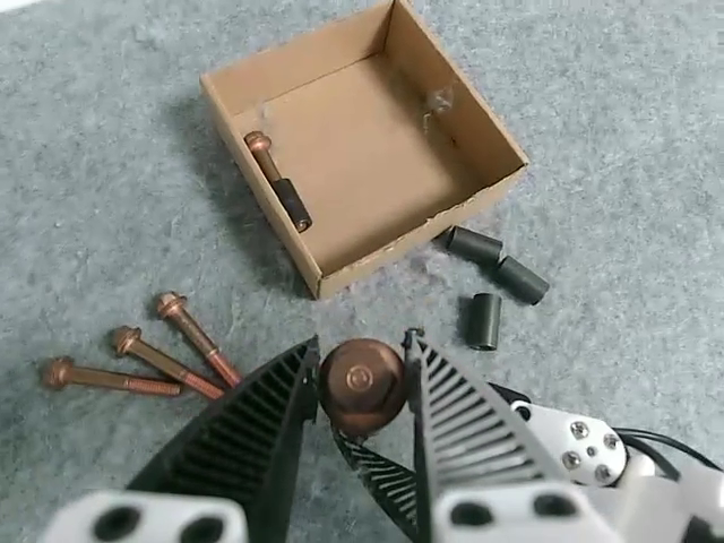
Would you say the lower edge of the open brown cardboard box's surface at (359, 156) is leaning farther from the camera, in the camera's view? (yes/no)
no
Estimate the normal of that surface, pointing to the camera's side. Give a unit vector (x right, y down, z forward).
(0.08, -0.32, -0.94)
